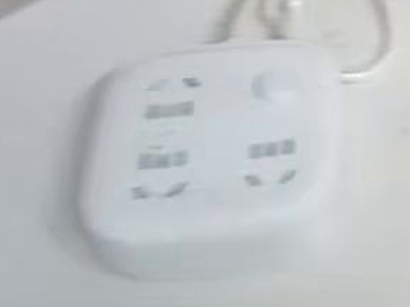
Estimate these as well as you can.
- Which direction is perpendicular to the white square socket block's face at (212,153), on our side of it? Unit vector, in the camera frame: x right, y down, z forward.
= (-0.20, -0.61, -0.76)
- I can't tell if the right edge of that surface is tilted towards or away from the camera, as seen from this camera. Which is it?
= towards
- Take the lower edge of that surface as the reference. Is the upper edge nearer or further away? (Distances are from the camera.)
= further away
